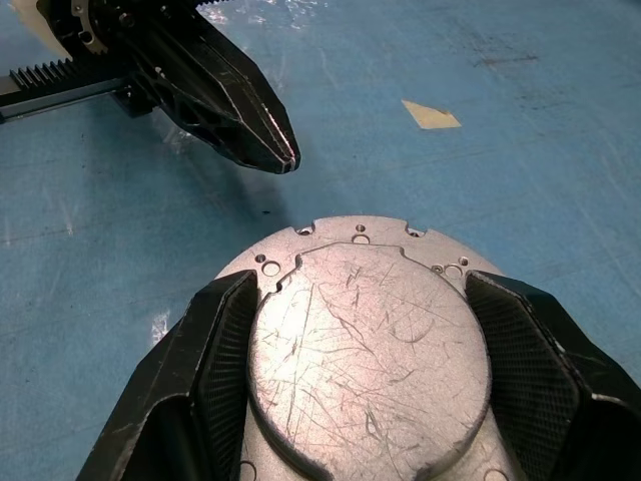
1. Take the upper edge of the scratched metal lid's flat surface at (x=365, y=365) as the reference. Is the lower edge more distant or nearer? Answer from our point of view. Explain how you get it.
Normal (right, down, forward): x=0.00, y=-0.68, z=-0.73
Result: Nearer.
